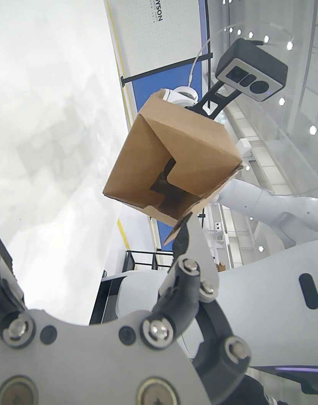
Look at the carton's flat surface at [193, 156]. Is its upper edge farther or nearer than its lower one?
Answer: Nearer.
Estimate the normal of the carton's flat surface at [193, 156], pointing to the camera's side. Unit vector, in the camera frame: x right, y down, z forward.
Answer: [-0.06, 0.61, -0.79]
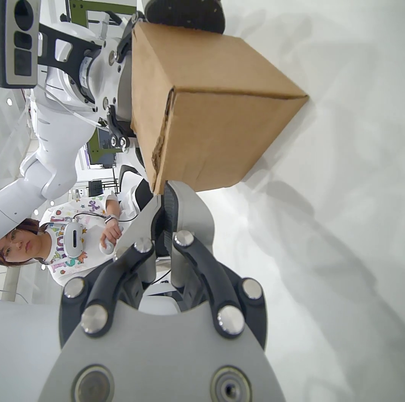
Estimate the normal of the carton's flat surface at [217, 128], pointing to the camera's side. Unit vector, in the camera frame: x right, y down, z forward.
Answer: [0.39, 0.83, -0.40]
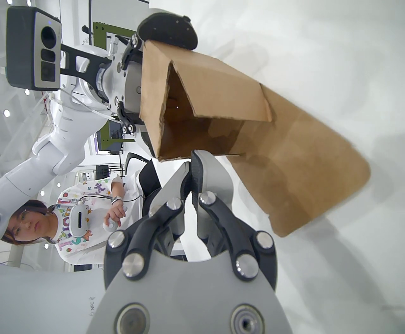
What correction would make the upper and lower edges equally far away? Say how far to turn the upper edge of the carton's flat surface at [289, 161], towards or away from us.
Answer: Turn it 5° away from us.
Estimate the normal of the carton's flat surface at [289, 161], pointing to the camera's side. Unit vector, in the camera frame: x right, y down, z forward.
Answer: [-0.83, 0.10, -0.55]
